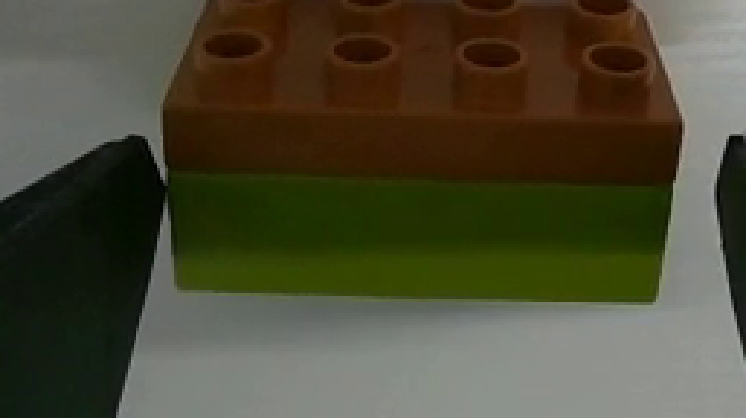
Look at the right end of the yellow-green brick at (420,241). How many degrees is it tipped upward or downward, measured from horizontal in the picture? 2° downward
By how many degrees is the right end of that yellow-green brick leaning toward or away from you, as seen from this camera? 1° toward me
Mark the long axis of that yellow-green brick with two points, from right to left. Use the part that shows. (671,249) and (165,232)
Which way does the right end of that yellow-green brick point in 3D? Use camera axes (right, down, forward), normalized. [1.00, 0.04, -0.06]
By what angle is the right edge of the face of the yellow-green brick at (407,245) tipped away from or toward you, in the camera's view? 3° toward me
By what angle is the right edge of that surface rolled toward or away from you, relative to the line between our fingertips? 0°
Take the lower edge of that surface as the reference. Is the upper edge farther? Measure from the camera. no
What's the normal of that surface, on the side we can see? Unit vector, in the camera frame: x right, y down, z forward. [-0.07, 0.58, -0.81]
